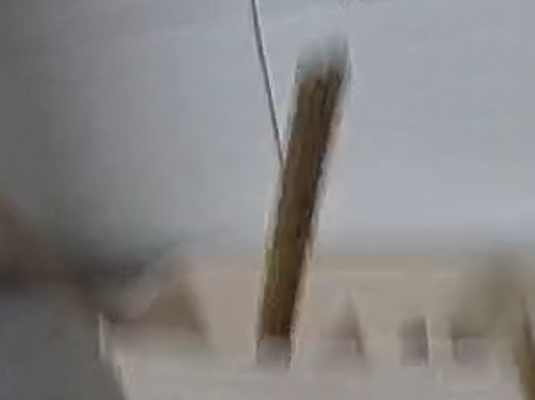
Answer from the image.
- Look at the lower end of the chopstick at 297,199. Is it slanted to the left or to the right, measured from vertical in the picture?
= left
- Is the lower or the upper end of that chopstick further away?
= the lower end
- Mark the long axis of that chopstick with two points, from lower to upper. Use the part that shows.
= 271,350 and 328,49
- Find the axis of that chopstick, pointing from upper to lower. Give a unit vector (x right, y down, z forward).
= (-0.13, 0.80, 0.59)
